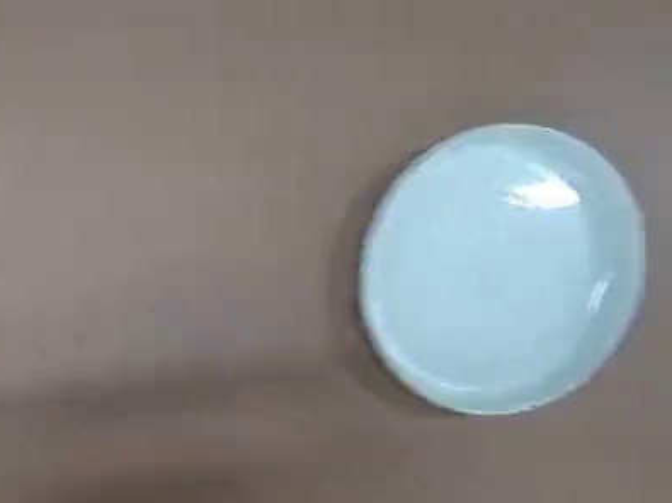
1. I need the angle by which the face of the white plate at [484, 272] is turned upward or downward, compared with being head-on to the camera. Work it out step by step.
Normal (right, down, forward): [0.33, -0.07, -0.94]
Result: 1 deg up.
